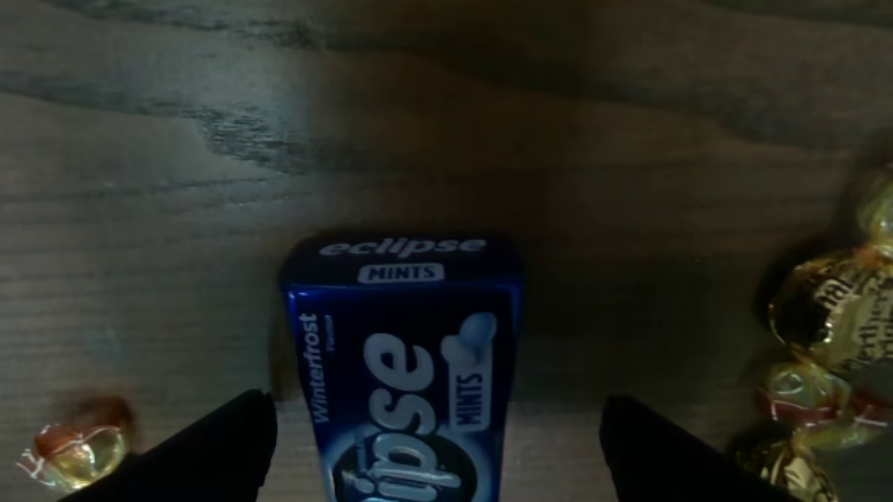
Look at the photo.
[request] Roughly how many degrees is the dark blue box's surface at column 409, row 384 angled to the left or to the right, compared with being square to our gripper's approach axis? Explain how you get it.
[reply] Normal (right, down, forward): [0.00, 0.34, -0.94]
Fingers: [0.01, -0.47, 0.88]
Result: 0 deg
